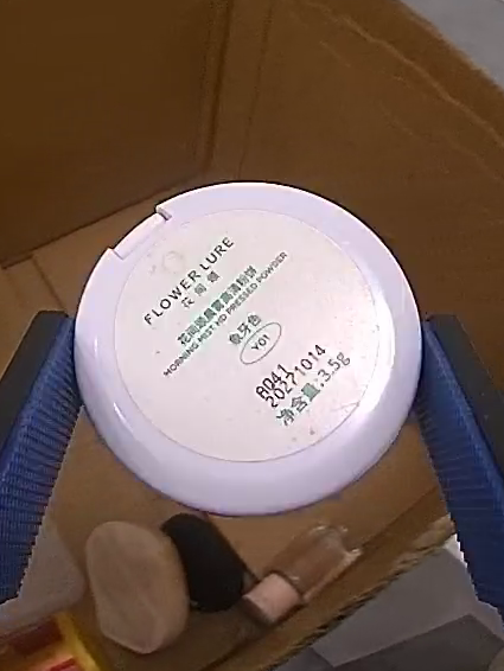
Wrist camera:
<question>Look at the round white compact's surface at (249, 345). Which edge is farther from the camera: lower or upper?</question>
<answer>Upper</answer>
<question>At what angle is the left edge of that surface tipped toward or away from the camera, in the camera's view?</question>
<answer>0°</answer>
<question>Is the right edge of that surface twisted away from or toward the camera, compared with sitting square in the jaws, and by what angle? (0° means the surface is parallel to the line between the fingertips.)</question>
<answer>Toward by 1°</answer>
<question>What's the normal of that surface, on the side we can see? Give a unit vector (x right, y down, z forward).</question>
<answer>x=0.01, y=-0.23, z=-0.97</answer>
